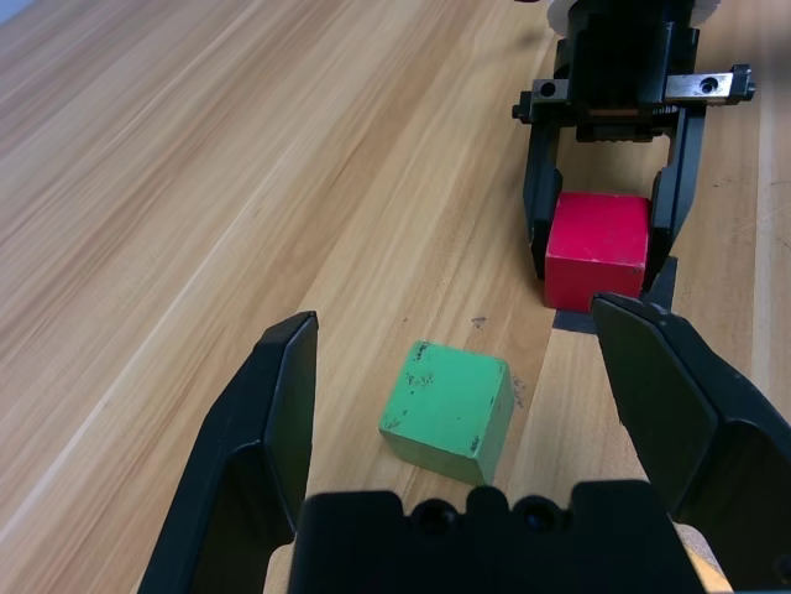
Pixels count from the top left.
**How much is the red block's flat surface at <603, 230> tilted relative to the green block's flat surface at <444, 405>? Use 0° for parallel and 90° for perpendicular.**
1 deg.

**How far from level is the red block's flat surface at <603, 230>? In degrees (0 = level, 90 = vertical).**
2 deg.

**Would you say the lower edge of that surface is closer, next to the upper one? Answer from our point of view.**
Yes.

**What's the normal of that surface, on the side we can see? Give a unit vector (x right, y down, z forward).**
[-0.25, -0.57, -0.79]

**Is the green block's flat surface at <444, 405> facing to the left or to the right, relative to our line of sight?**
Left.

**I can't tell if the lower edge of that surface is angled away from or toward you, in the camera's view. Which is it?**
Toward.

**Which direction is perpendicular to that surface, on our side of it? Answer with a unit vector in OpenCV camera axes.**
[-0.25, -0.57, -0.78]

